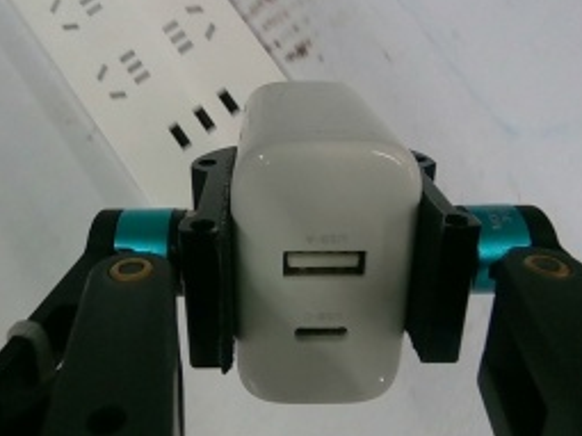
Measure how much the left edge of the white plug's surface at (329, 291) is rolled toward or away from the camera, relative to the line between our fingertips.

1° toward.

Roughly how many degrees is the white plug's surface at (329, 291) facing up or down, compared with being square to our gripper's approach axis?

1° down.

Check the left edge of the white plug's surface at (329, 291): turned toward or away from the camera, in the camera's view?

Toward.

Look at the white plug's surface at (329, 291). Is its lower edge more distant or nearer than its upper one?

More distant.

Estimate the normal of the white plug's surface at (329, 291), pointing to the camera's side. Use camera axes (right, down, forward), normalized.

x=0.08, y=0.38, z=-0.92

